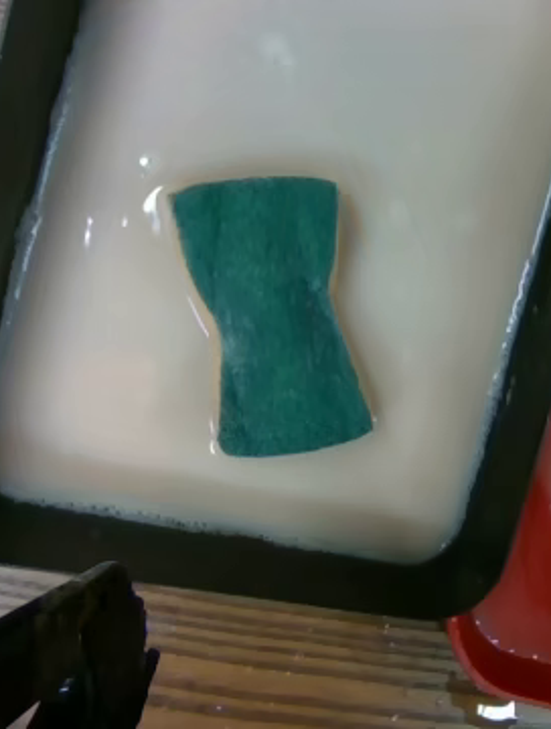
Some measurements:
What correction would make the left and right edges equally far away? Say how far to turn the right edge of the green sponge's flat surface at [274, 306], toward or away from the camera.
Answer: Turn it away from the camera by 1 deg
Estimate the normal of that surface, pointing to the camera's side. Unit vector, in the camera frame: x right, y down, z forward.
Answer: x=-0.01, y=0.10, z=-1.00
